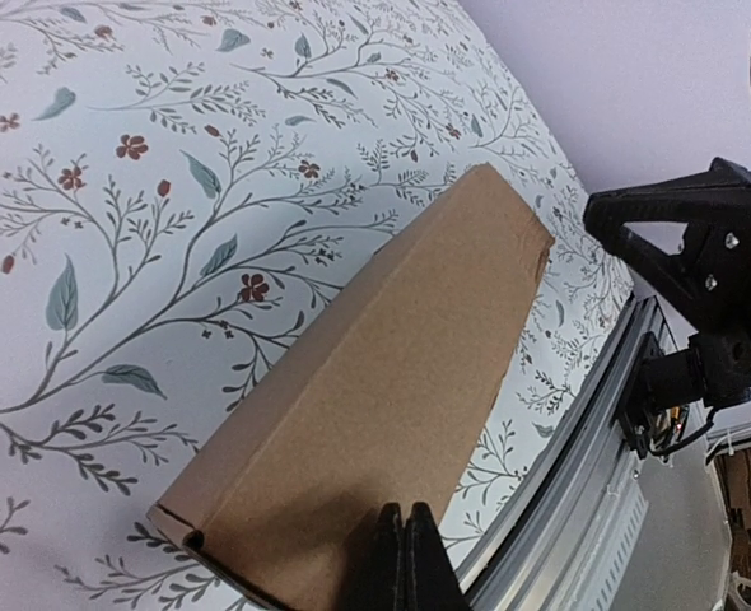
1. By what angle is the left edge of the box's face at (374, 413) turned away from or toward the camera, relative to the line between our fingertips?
toward by 35°
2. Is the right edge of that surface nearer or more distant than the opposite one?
more distant
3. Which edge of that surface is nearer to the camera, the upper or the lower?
lower
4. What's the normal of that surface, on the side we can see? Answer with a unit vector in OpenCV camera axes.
(0.52, -0.37, -0.77)
